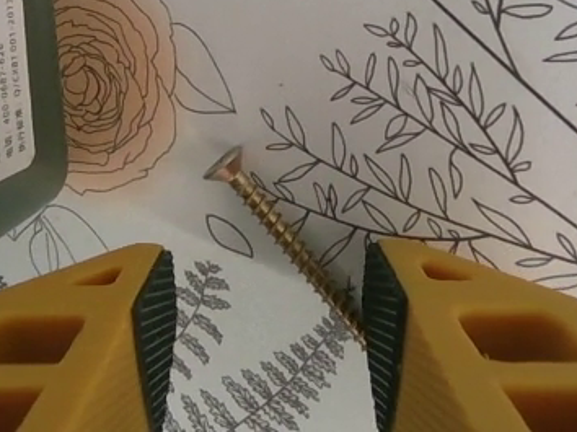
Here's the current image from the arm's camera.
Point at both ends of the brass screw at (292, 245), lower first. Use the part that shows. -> (369, 339) and (221, 157)
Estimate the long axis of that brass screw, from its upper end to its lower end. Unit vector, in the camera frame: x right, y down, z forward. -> (0.64, 0.76, 0.15)
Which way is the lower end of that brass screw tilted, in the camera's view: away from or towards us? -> Away
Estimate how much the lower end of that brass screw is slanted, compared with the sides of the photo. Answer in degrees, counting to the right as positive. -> 39
